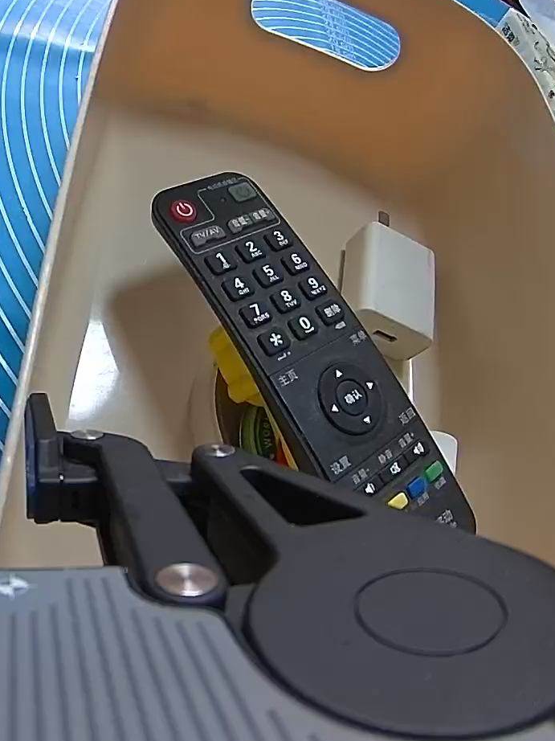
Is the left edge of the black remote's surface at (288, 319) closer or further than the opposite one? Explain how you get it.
Normal (right, down, forward): x=0.38, y=-0.42, z=-0.82
Result: Closer
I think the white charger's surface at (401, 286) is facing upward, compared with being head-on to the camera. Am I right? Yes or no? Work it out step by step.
Normal (right, down, forward): x=0.38, y=-0.35, z=-0.85
Result: Yes
